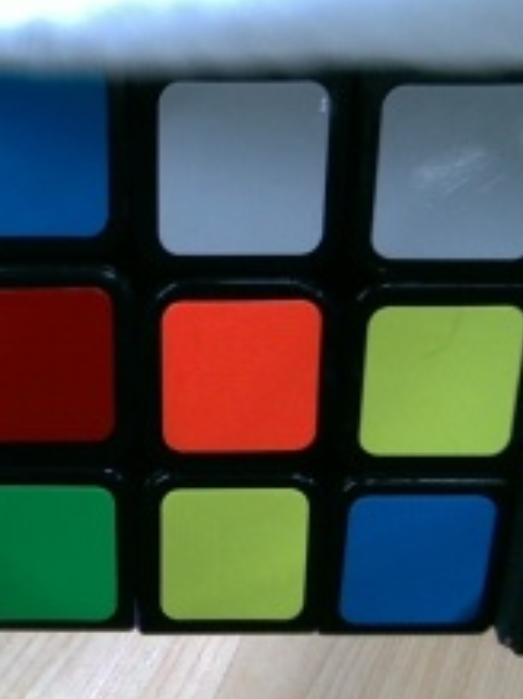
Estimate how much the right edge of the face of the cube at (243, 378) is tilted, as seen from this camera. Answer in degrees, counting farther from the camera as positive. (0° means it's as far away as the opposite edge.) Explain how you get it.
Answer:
Normal (right, down, forward): [0.15, 0.27, -0.95]
Result: 8
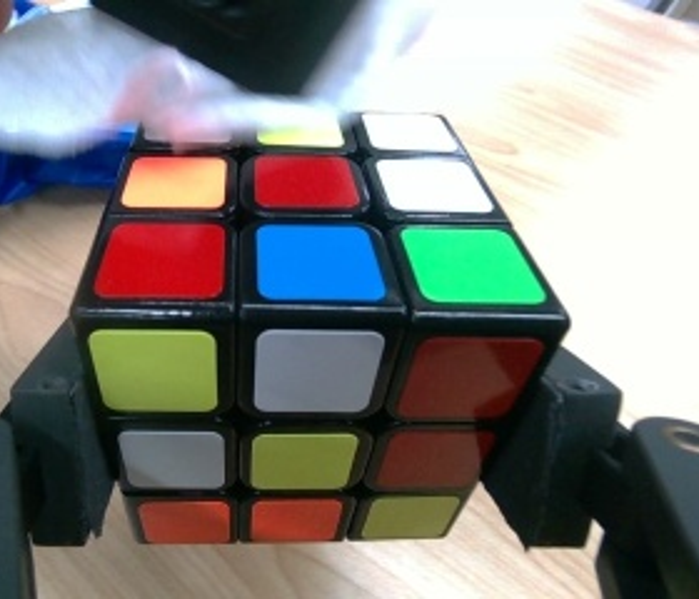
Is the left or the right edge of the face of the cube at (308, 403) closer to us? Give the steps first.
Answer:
Normal (right, down, forward): [0.15, 0.66, -0.74]
Result: left
